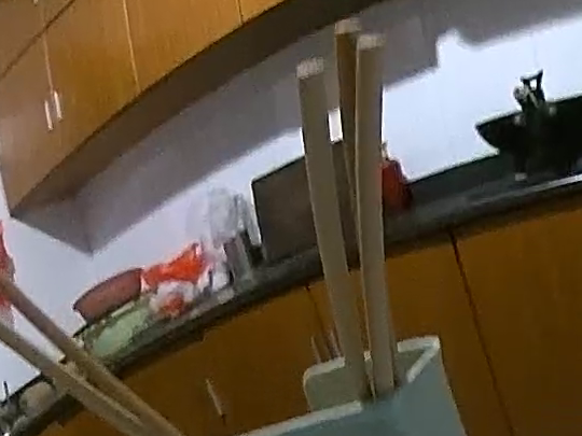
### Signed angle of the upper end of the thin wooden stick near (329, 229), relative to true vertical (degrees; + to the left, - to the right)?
-7

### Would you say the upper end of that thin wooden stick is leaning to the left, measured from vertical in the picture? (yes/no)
yes

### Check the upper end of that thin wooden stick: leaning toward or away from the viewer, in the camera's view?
toward

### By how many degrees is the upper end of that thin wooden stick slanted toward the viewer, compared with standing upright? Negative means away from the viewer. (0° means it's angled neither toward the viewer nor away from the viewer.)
26

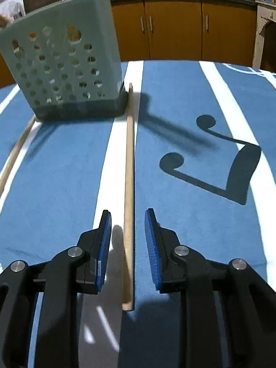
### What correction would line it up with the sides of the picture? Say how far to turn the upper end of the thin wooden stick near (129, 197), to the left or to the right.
turn it 1° left

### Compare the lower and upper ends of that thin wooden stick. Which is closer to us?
lower

